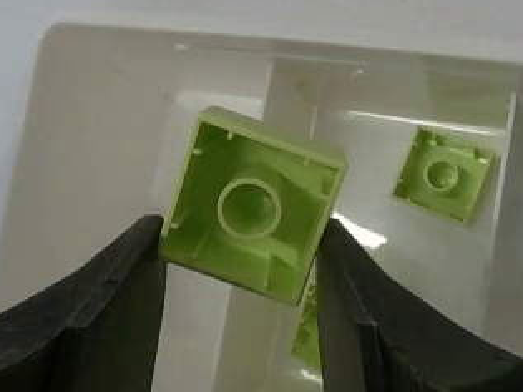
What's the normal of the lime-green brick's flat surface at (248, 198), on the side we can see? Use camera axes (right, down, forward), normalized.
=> [-0.05, 0.10, -0.99]
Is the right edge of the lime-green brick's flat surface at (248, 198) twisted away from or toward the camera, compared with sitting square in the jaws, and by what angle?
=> 2 degrees toward the camera
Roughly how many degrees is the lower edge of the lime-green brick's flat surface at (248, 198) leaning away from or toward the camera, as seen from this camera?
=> 6 degrees away from the camera
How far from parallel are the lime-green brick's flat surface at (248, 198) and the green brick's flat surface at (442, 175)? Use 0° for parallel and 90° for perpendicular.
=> 23 degrees
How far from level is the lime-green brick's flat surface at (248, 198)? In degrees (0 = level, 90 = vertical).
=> 21 degrees
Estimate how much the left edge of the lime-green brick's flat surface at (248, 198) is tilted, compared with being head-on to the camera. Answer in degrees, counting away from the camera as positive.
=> 4
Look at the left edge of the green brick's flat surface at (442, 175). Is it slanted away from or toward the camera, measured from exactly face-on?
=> away from the camera
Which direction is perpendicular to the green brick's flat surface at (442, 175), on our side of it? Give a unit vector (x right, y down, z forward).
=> [-0.42, -0.01, -0.91]
